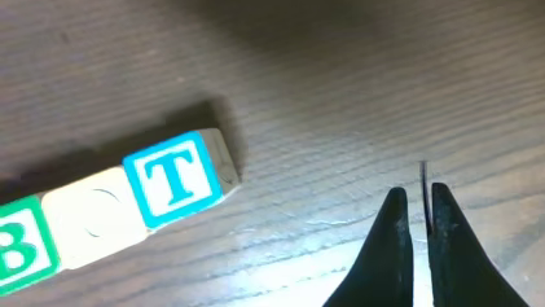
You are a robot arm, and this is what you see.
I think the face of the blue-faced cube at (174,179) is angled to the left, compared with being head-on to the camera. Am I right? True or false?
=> true
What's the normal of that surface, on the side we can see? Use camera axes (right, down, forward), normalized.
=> [-0.15, 0.08, -0.99]
